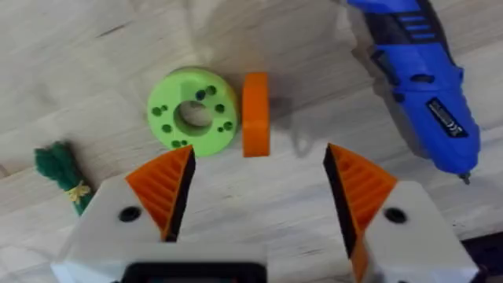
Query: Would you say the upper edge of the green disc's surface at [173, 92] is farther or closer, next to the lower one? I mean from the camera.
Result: Closer
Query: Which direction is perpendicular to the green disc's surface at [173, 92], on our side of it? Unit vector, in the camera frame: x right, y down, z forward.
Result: (-0.05, 0.48, -0.88)
